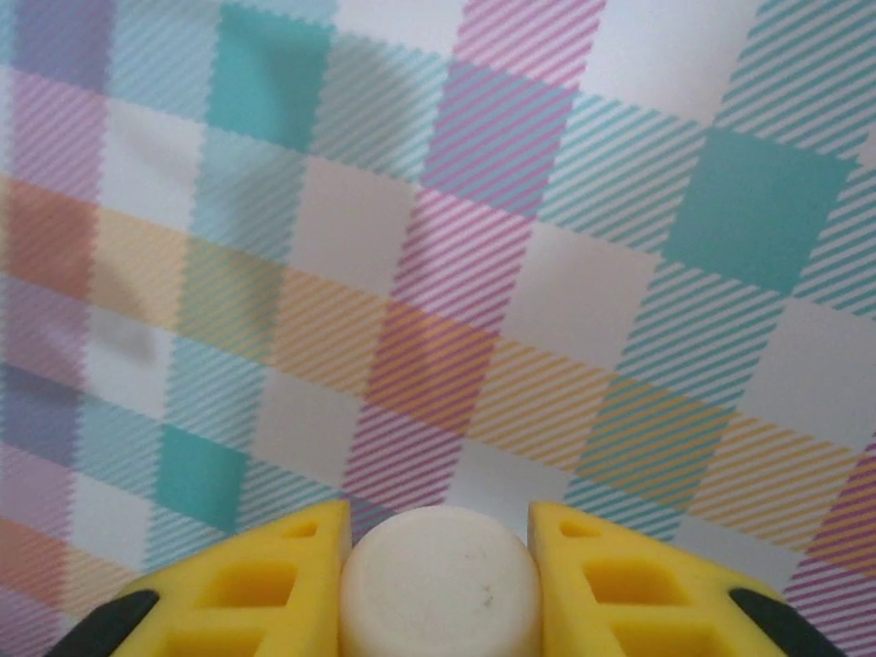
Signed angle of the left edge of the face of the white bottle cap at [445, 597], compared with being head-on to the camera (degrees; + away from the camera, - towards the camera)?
-5

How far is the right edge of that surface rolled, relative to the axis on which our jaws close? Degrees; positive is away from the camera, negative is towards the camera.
5

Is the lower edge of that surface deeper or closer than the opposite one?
Closer

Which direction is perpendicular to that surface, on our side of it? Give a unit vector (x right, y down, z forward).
x=0.07, y=-0.81, z=-0.58

